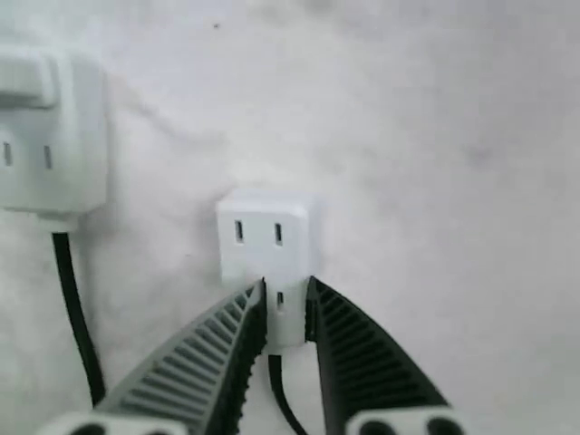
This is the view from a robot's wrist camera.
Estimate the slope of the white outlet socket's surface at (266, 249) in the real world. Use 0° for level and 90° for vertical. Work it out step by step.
Normal (right, down, forward): (-0.12, 0.35, -0.93)
Up: (-0.03, 0.38, -0.92)
Result: 5 degrees

